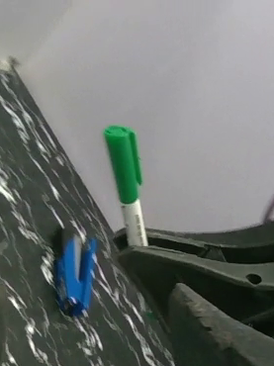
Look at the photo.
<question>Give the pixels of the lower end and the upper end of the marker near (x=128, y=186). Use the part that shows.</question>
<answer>(x=137, y=247) and (x=119, y=124)</answer>
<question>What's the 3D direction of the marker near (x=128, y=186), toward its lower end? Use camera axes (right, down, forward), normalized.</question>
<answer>(0.11, 0.79, 0.60)</answer>
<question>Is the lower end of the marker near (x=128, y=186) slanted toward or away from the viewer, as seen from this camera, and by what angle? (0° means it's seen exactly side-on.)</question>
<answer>38° away from the viewer</answer>
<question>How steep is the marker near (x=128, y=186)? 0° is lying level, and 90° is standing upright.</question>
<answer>36°</answer>
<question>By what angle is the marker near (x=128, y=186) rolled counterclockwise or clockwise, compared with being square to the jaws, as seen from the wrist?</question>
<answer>10° counterclockwise</answer>
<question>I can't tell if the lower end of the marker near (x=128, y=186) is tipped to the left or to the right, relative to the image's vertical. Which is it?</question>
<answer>to the right</answer>
